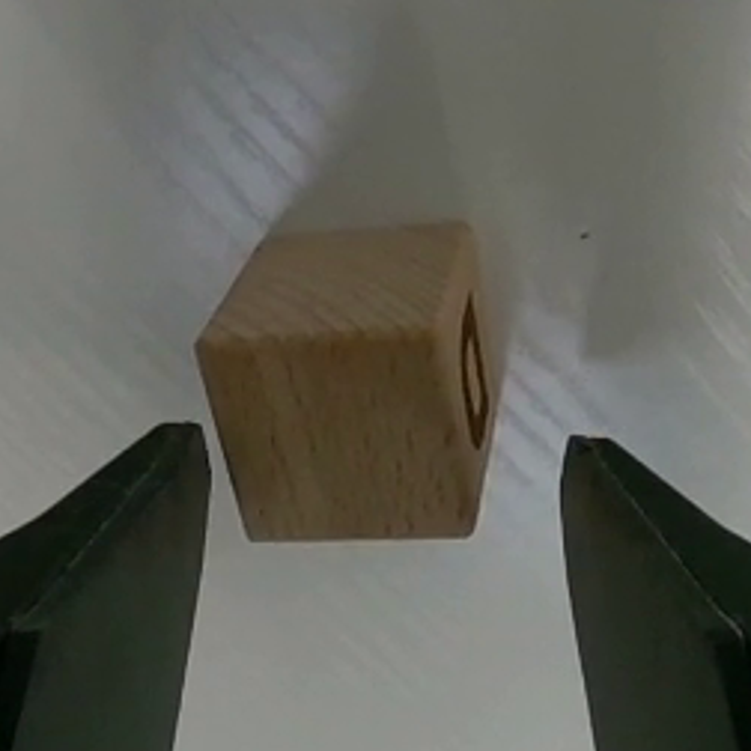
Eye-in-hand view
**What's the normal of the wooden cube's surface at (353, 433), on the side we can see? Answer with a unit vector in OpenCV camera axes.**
x=-0.21, y=0.48, z=-0.85

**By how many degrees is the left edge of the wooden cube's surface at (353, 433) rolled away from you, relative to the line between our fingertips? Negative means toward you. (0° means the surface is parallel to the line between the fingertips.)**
12

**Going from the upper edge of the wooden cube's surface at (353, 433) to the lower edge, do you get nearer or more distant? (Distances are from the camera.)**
more distant

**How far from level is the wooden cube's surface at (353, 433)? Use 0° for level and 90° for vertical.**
3°

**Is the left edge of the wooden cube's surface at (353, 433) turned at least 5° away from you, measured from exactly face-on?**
yes

